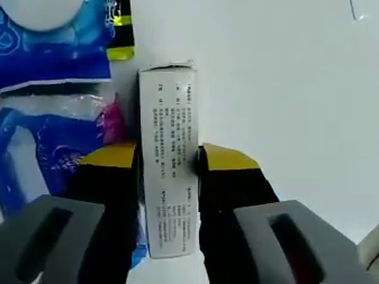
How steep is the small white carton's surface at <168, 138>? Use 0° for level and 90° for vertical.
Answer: 12°
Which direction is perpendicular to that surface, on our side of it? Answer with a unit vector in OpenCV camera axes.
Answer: x=0.21, y=0.14, z=-0.97
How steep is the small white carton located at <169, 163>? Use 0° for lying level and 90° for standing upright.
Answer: 7°
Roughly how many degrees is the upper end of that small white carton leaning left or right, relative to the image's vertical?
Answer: 2° left
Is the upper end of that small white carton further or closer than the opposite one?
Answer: closer
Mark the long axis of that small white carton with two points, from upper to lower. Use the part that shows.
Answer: <166, 65> and <173, 257>
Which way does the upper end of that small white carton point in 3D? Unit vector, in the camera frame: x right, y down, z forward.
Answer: x=-0.03, y=-0.98, z=-0.21
